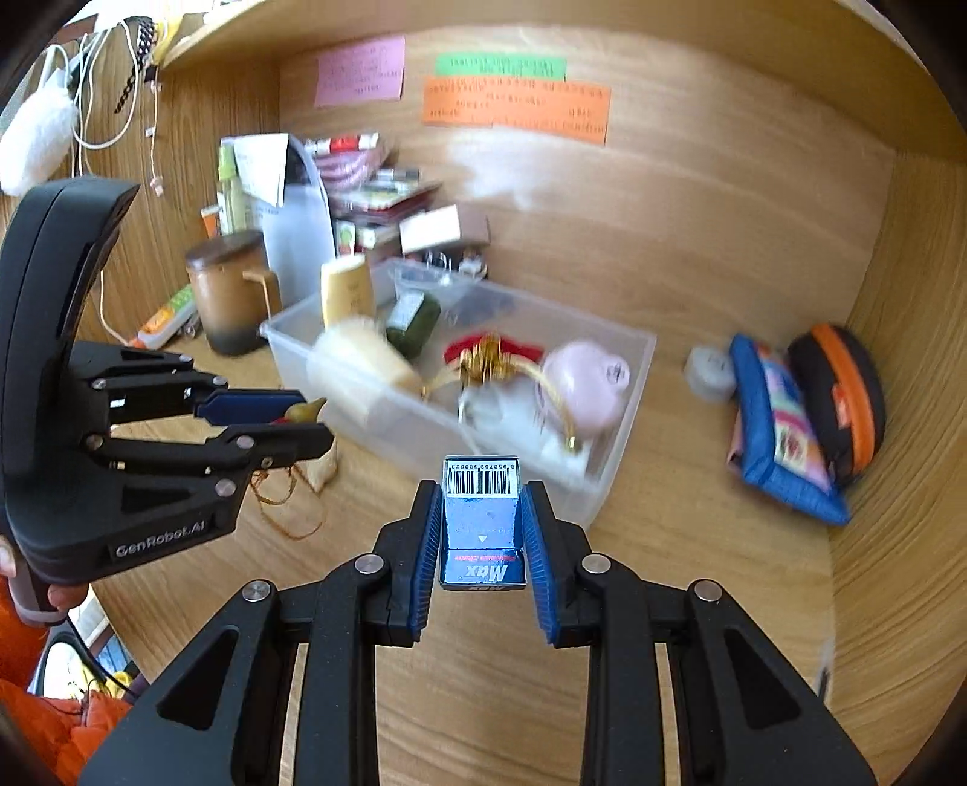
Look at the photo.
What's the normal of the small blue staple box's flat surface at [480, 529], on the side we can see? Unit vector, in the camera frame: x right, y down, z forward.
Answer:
(-0.03, -0.57, -0.82)
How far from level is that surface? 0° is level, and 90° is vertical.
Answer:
16 degrees
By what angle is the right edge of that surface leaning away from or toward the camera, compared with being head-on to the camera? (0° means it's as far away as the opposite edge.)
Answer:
2 degrees toward the camera
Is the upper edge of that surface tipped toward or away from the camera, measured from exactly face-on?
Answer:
Away from the camera
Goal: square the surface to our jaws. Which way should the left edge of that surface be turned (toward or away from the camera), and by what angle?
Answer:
Turn it 3 degrees toward the camera
